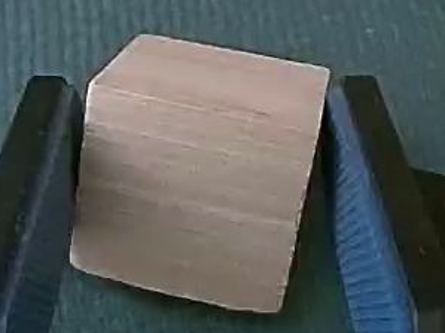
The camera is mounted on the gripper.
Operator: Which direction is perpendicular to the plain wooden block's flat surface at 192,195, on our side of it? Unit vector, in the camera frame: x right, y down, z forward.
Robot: (-0.17, 0.37, -0.92)
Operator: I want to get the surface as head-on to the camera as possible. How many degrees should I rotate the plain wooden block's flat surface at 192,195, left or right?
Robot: turn it right by 12 degrees
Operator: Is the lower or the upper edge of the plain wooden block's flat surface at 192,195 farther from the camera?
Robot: lower
